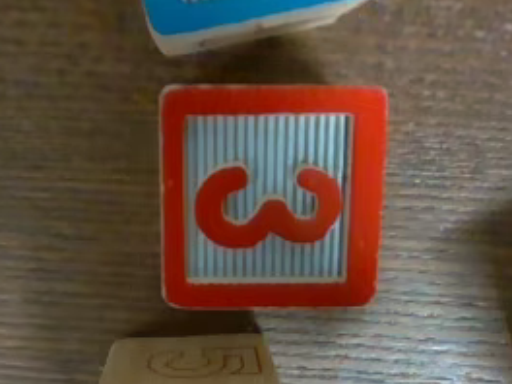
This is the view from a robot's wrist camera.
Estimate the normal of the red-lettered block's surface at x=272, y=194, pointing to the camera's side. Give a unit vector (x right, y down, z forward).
(0.10, 0.14, -0.99)
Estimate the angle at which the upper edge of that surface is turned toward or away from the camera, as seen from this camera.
8° toward the camera
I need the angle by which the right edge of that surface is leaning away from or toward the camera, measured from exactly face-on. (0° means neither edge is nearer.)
7° away from the camera
